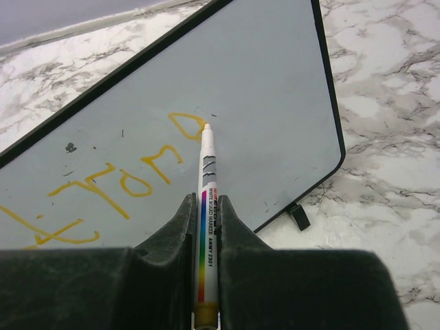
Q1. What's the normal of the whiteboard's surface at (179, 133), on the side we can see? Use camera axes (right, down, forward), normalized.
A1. [0.41, 0.54, -0.74]

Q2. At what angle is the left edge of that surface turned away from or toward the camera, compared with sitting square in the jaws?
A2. Toward by 24°.

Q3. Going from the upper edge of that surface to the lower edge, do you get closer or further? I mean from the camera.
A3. Further.

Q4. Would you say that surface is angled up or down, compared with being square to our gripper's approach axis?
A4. Up.

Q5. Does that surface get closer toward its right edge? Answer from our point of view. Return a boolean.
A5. False

